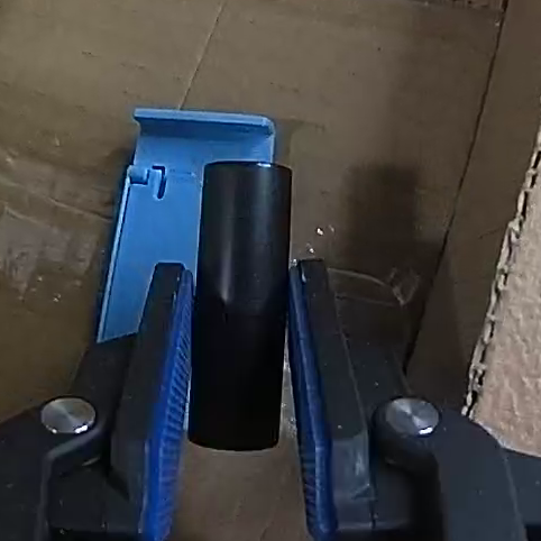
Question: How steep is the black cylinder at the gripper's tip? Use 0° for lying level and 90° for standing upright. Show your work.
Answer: Ends: lower [233, 450]; upper [248, 162]
Axis, upper to lower (right, down, forward): (-0.05, 1.00, 0.01)
Up: (-0.17, -0.12, -0.98)
Result: 7 degrees.

